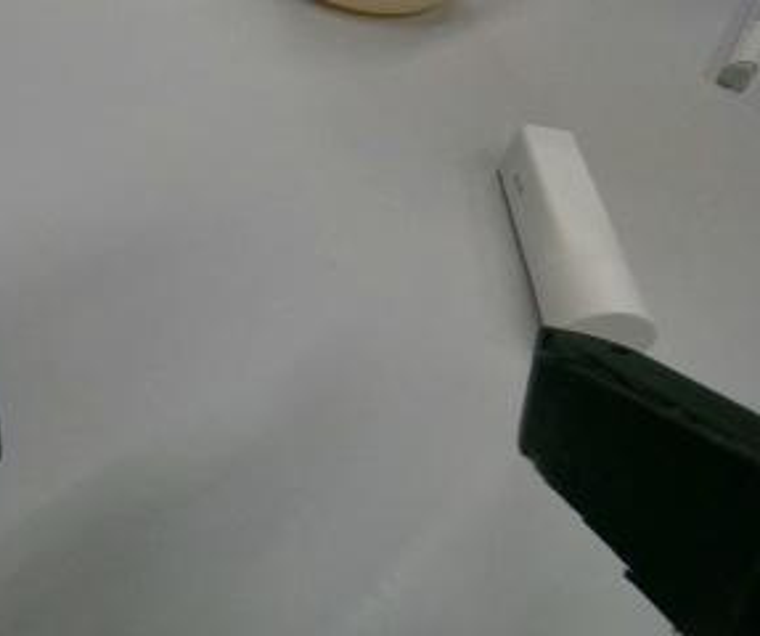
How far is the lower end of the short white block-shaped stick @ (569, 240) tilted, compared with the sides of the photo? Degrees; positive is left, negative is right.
-22

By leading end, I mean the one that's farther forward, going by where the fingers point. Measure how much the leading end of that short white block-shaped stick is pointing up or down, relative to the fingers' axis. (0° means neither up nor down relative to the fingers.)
33° up

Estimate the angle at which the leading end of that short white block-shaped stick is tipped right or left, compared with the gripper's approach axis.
10° right

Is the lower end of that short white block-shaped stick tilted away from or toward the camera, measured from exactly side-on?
toward

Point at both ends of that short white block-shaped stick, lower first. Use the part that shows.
(616, 358) and (524, 126)

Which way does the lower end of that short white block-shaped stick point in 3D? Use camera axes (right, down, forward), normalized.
(0.05, 0.76, -0.65)

